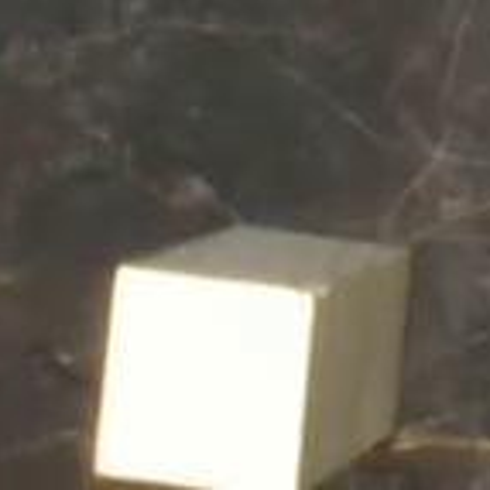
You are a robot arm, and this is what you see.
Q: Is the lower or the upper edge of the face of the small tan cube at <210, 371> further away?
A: Lower
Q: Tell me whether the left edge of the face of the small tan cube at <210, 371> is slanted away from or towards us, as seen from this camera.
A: Away
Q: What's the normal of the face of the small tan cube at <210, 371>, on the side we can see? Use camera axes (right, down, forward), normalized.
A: [-0.49, 0.16, -0.86]
